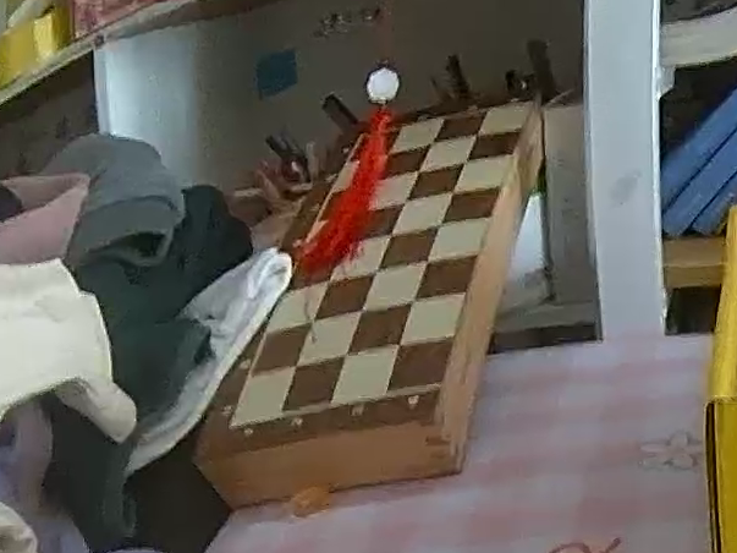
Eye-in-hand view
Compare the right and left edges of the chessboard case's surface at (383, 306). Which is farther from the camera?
left

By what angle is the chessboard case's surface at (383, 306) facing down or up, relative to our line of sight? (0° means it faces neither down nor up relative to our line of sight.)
up by 49°

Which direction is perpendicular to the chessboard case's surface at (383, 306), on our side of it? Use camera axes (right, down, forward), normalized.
(-0.35, -0.73, -0.58)

